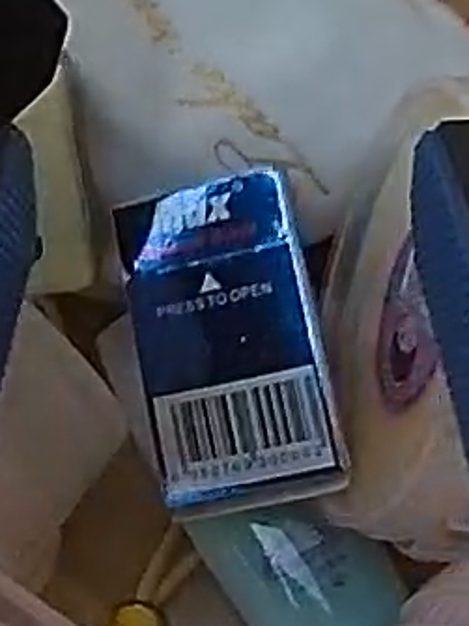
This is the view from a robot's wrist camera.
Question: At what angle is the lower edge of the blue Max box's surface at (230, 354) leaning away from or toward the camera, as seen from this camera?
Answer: Toward by 1°.

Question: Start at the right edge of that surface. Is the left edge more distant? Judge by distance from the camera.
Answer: Yes.

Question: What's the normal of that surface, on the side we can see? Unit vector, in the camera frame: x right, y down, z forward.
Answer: (-0.30, -0.04, -0.95)

